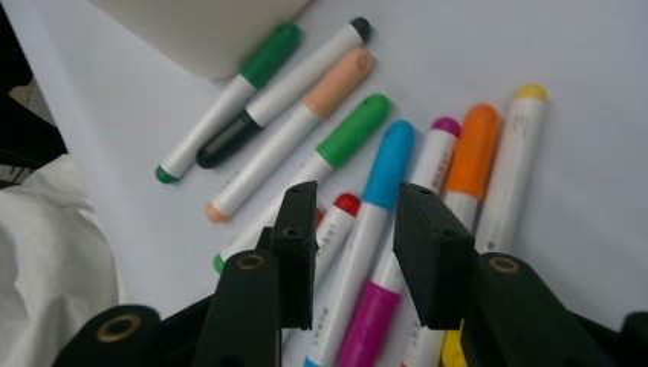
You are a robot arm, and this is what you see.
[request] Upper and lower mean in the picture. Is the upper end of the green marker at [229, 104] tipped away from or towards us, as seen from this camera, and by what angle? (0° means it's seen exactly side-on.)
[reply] Towards by 6°
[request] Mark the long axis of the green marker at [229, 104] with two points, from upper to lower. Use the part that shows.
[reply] [297, 27] and [160, 181]
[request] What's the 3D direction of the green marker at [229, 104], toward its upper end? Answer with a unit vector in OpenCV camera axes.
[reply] x=0.68, y=-0.72, z=-0.08
